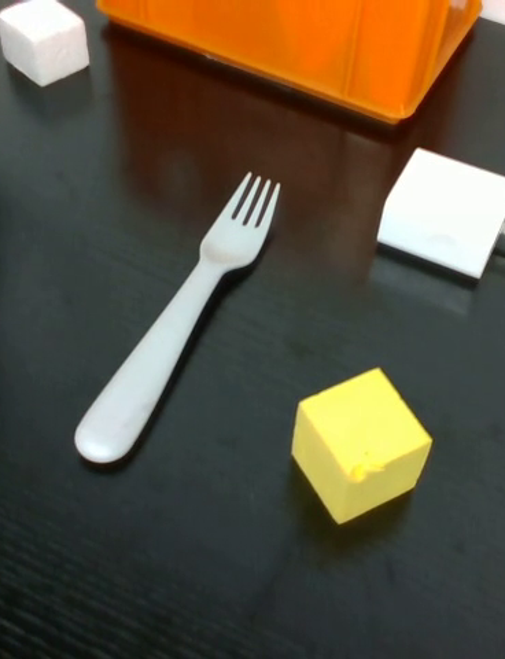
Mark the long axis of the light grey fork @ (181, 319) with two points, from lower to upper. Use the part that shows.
(87, 459) and (272, 180)
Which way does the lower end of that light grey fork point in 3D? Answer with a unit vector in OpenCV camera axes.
[-0.40, 0.69, -0.61]
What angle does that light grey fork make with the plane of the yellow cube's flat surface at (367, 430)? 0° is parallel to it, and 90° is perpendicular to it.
4°
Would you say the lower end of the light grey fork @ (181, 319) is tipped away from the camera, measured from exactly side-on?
nope
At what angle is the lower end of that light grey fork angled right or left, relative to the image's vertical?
33° left
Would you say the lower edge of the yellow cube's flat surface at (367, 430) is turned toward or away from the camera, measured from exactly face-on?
toward the camera
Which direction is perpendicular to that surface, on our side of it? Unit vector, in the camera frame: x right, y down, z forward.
[0.03, -0.60, -0.80]
